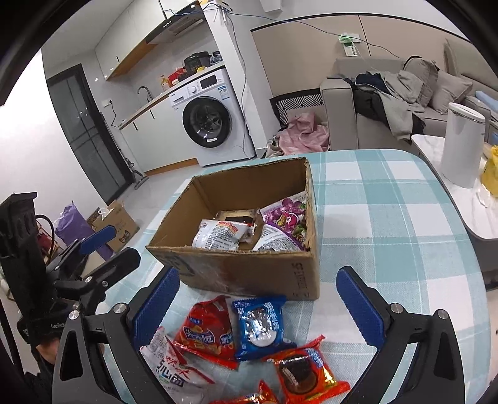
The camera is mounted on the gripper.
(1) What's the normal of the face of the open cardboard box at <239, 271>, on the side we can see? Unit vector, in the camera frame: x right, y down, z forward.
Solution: [-0.25, 0.65, -0.72]
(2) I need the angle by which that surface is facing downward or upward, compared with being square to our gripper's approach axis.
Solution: 31° down.
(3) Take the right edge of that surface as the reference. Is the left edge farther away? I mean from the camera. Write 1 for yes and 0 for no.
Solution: 1
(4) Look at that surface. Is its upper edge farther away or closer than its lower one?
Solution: Closer.
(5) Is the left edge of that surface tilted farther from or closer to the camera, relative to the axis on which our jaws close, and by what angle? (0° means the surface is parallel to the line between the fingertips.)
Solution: 13° farther.
